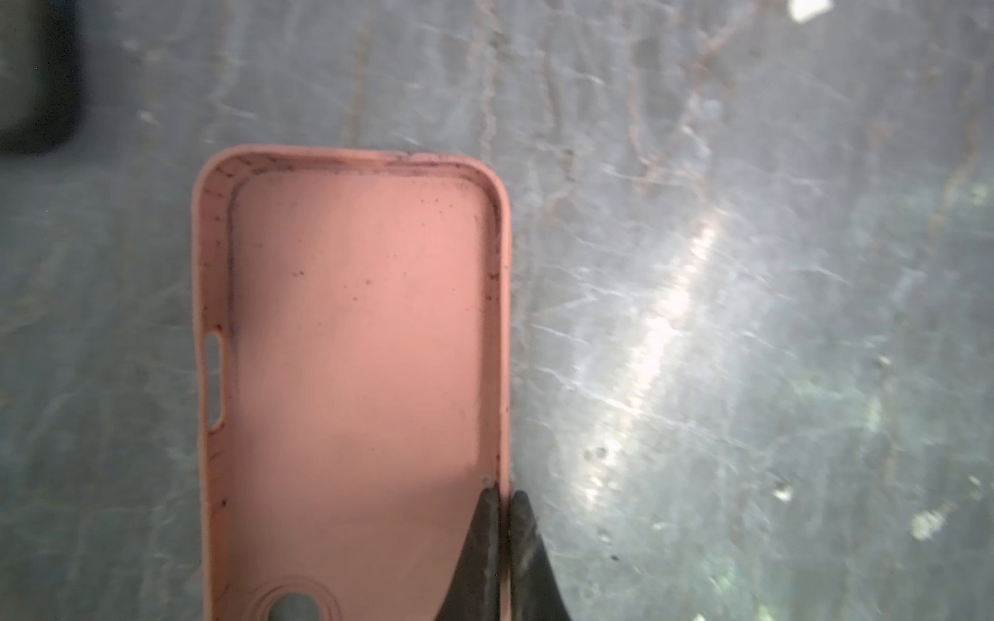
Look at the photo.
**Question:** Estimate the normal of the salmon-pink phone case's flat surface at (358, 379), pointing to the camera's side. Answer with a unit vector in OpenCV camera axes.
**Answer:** (0.03, 0.06, -1.00)

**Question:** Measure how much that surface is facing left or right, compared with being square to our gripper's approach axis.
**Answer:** 3° right

